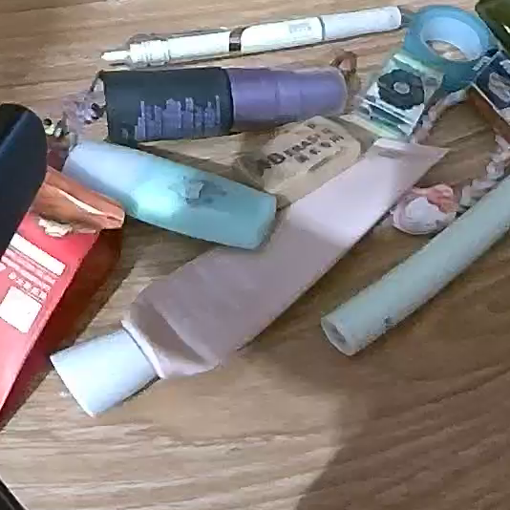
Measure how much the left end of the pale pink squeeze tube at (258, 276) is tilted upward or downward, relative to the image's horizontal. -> Down by 36 degrees.
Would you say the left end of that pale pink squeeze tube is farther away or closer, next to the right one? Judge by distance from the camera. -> Closer.
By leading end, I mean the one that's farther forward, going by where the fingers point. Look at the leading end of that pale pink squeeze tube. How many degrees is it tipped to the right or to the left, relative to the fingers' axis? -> Right by 48 degrees.
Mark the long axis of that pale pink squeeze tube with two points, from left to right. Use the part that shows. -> (73, 397) and (430, 134)
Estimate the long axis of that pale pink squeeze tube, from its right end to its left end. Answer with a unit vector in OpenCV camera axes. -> [-0.76, 0.58, -0.30]
